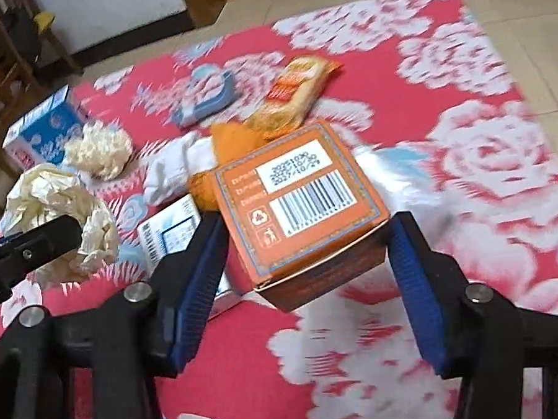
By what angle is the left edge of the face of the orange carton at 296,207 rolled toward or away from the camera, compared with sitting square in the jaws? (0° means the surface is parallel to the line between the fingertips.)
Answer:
Away by 9°
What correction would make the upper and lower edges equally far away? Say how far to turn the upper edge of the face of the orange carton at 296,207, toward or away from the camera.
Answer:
Turn it toward the camera by 24°
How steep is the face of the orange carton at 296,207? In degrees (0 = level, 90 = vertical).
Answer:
14°
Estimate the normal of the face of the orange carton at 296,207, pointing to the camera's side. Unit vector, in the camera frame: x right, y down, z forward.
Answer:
[-0.21, -0.40, -0.89]
